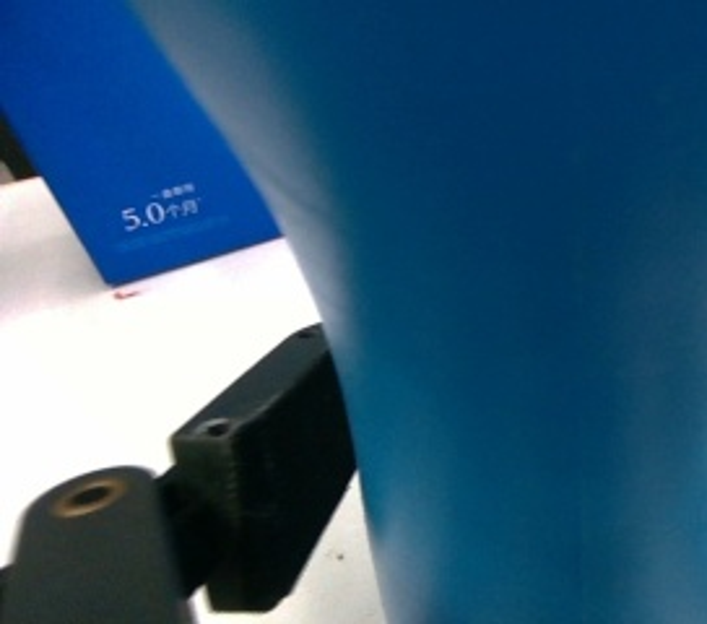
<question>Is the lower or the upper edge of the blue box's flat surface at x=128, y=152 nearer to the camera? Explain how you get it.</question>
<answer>Normal (right, down, forward): [0.32, 0.41, -0.86]
Result: upper</answer>
